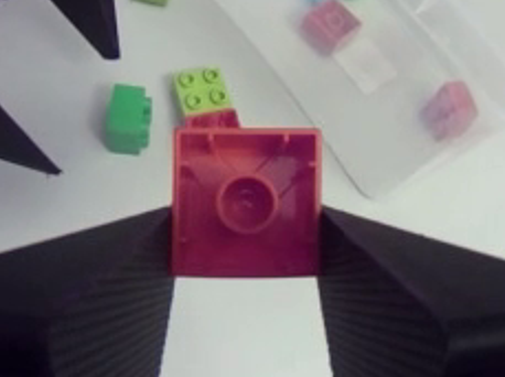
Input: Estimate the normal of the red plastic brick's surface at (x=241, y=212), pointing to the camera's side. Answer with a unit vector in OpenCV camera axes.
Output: [0.03, -0.02, -1.00]
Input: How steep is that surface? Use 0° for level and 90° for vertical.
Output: 21 degrees
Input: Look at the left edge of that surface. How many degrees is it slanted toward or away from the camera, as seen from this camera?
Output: 0 degrees
